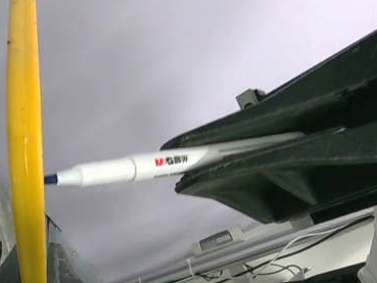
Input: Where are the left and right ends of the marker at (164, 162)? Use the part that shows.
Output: (44, 185) and (303, 136)
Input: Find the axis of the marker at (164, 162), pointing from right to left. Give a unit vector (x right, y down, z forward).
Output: [-0.78, 0.12, -0.62]
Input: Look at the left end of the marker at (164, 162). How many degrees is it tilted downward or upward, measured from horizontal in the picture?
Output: Downward by 11 deg.
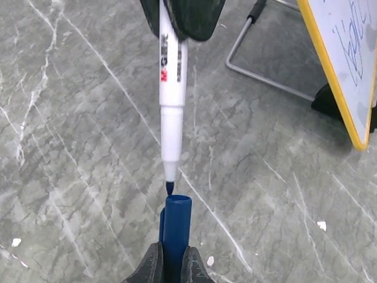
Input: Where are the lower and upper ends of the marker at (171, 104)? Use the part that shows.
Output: (171, 194) and (172, 0)
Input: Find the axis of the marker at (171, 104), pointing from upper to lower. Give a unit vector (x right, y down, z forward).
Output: [-0.02, 0.98, 0.19]
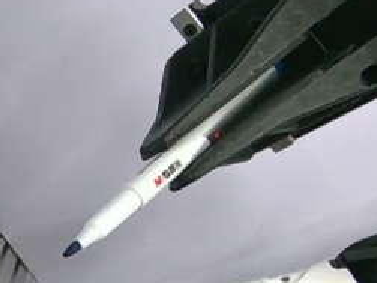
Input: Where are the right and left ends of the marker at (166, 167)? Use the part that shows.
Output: (283, 62) and (65, 258)
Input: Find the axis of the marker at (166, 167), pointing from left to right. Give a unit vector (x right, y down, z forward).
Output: [0.54, -0.52, 0.66]
